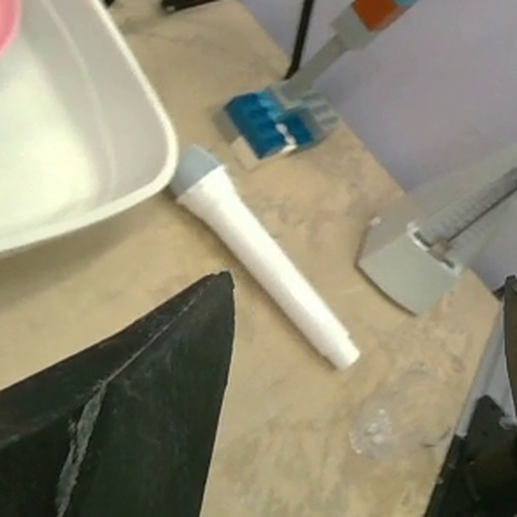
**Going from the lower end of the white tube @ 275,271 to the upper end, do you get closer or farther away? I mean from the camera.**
Closer.

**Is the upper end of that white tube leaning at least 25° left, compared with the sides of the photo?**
Yes.

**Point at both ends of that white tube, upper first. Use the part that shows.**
198,178 and 351,362

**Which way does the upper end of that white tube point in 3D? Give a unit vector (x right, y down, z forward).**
[-0.63, -0.77, -0.11]

